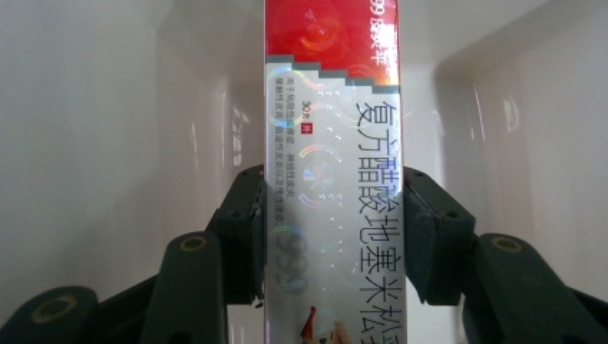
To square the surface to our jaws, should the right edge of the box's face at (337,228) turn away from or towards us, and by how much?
turn it 1 deg away from us
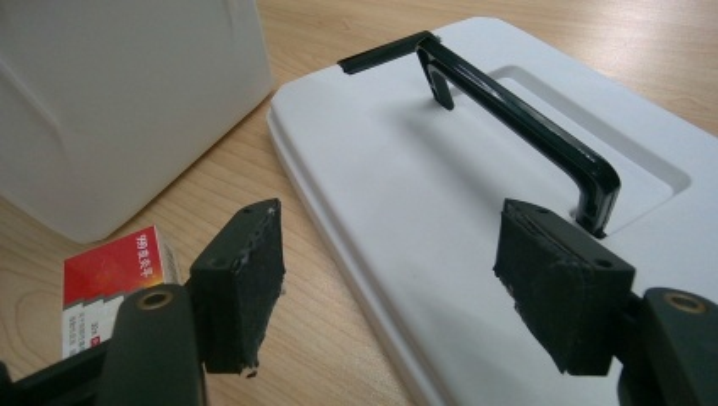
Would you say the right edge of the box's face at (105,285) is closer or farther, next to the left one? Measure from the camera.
closer
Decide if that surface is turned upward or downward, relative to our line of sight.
upward
